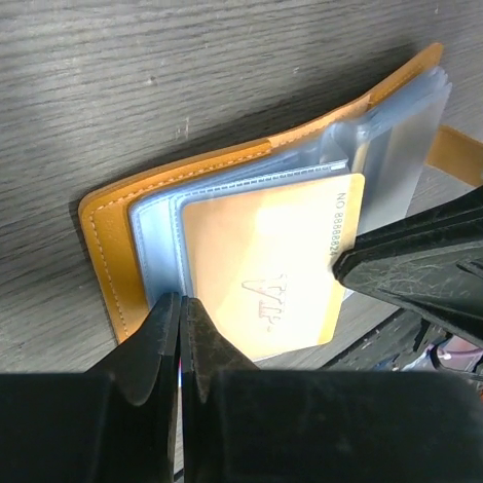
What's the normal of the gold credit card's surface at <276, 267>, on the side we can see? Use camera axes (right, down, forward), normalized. (0.29, 0.60, -0.75)
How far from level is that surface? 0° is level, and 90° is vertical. 25 degrees
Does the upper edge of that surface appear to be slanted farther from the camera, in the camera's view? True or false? false
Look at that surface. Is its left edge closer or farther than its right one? closer
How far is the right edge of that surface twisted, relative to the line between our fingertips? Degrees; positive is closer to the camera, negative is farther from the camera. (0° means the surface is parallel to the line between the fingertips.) -11
